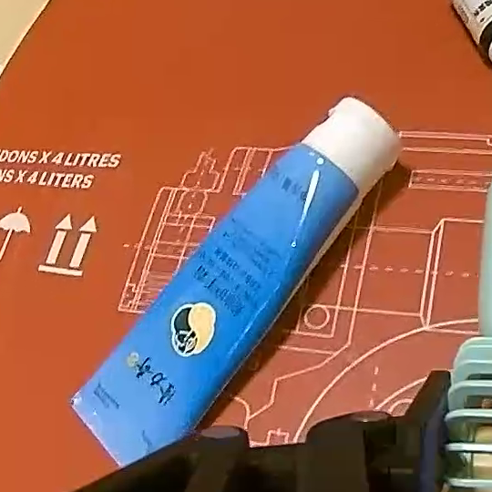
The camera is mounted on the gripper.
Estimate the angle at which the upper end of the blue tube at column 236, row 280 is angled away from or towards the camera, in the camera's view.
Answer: 7° towards
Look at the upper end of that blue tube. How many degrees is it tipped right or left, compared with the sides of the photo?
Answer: 39° right
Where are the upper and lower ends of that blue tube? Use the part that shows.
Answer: column 379, row 114 and column 105, row 453
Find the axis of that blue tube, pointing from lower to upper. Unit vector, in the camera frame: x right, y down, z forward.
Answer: x=0.65, y=-0.76, z=-0.07
